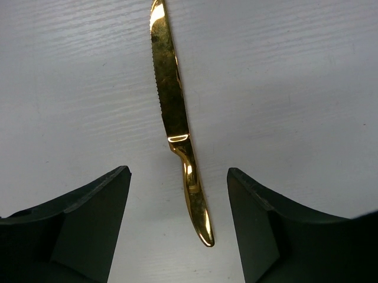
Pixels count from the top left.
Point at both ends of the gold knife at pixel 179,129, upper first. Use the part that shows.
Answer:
150,1 and 205,247
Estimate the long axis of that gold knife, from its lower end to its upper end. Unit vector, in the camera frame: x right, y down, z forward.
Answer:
(-0.20, -0.93, -0.31)
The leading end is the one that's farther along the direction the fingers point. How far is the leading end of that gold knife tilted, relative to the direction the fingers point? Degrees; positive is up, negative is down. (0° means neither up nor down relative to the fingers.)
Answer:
59
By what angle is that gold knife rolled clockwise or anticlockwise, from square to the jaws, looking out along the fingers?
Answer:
Anticlockwise by 14°.
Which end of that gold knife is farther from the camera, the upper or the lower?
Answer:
The lower end.
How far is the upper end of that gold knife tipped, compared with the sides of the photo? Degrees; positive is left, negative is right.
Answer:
13
